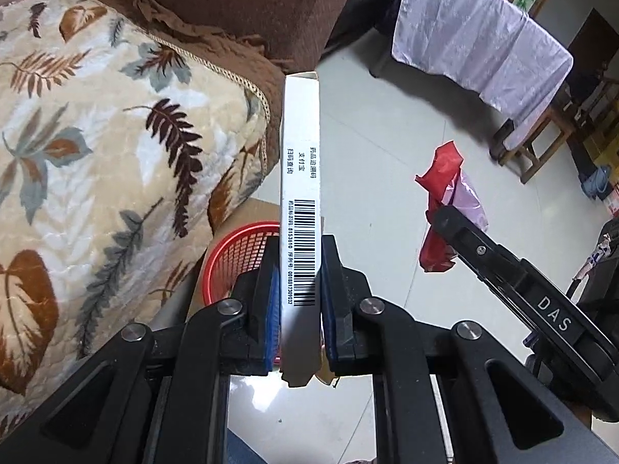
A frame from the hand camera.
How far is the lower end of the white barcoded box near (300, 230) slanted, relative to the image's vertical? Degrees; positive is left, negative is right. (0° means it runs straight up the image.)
0

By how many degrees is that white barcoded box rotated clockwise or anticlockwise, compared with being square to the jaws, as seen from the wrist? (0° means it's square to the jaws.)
0°

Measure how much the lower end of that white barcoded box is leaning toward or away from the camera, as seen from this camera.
toward by 6°

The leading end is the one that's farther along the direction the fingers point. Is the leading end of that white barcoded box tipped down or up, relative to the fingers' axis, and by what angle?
up by 58°

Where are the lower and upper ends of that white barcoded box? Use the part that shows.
(299, 387) and (301, 71)

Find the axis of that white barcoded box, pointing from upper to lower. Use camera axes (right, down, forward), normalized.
(0.00, 1.00, -0.08)

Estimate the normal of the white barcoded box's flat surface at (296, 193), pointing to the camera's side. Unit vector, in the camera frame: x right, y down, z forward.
(0.16, -0.10, -0.98)

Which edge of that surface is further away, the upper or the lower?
upper

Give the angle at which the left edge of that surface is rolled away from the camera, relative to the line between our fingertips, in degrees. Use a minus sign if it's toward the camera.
-7

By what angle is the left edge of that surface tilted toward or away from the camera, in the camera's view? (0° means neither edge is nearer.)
toward by 7°

